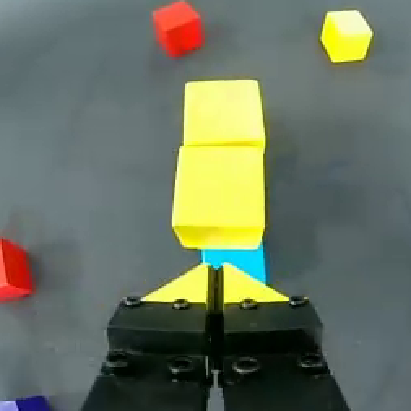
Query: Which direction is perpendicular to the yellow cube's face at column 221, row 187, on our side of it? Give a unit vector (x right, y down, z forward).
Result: x=-0.07, y=-0.36, z=-0.93
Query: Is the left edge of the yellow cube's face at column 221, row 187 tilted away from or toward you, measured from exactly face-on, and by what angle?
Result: Away from me by 2°.
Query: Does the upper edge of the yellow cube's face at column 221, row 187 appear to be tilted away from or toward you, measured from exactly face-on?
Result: Away from me.
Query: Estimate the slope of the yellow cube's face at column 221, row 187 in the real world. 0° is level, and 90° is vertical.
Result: 1°.
